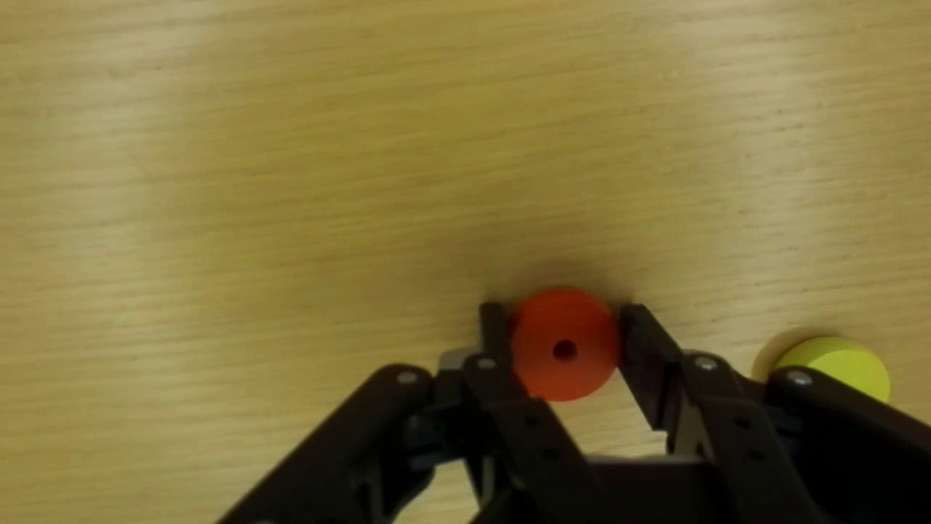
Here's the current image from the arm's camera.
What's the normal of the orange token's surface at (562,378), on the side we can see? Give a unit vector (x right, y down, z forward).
(0.06, 0.20, -0.98)
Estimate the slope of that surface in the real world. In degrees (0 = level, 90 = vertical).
6 degrees
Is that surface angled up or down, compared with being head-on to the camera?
down
